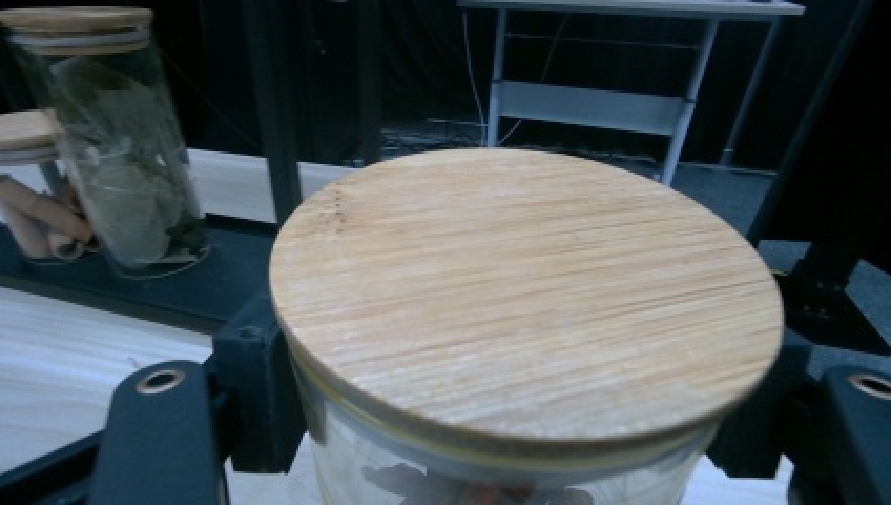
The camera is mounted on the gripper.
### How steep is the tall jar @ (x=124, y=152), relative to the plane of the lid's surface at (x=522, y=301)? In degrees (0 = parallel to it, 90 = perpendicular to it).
85 degrees.

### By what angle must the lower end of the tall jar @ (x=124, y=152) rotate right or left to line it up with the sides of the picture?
Turn it 17 degrees left.

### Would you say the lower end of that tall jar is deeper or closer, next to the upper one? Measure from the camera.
Deeper.

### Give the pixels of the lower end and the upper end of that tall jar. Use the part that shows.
(x=161, y=275) and (x=78, y=6)

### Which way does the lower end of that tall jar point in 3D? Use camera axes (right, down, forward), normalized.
[-0.07, 0.85, 0.52]

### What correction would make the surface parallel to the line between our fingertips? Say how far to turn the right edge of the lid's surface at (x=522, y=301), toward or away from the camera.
Turn it 2 degrees toward the camera.

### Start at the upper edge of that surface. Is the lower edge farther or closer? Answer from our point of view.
Closer.

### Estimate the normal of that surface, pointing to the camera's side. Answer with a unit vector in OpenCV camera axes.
[0.04, -0.80, -0.60]

